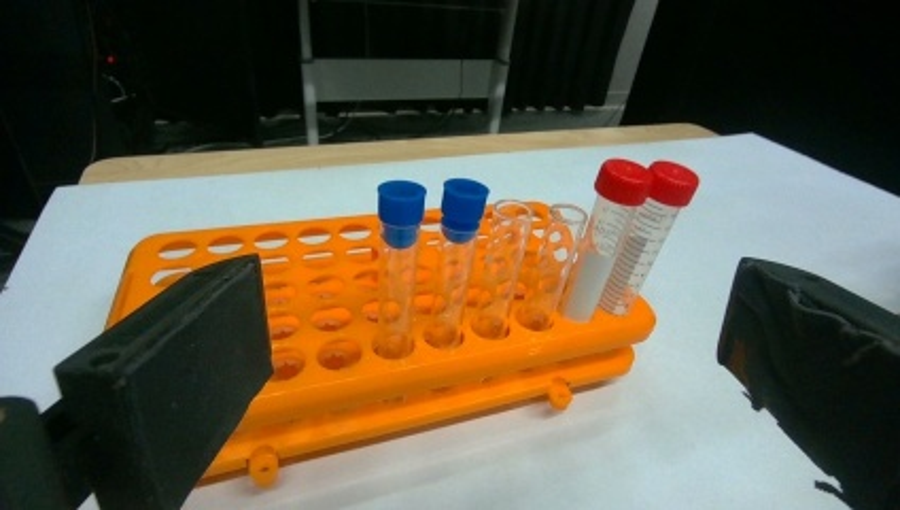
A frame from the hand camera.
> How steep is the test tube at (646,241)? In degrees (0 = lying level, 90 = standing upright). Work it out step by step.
Ends: lower (611,312); upper (682,166)
Axis, upper to lower (right, down, forward): [-0.13, 0.78, 0.62]
Up: [0.10, -0.81, -0.58]
Result: 87°.
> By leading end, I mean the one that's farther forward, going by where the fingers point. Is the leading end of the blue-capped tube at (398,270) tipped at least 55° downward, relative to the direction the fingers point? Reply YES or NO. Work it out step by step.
Ends: lower (393,358); upper (402,182)
Axis, upper to lower (right, down, forward): [-0.11, 0.76, 0.64]
Fingers: [0.00, -0.30, 0.95]
Result: YES
